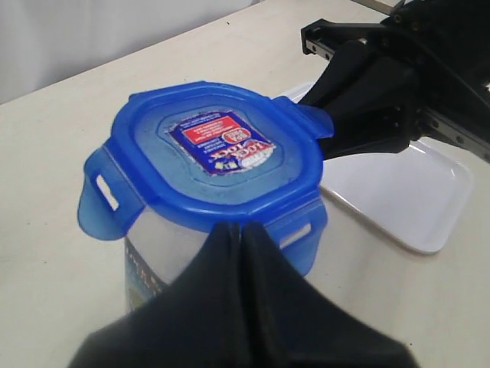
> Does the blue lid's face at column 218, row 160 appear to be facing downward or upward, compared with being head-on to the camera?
Upward
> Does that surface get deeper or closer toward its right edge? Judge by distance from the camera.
Deeper
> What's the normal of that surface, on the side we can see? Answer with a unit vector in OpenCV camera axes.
x=0.21, y=-0.70, z=-0.68
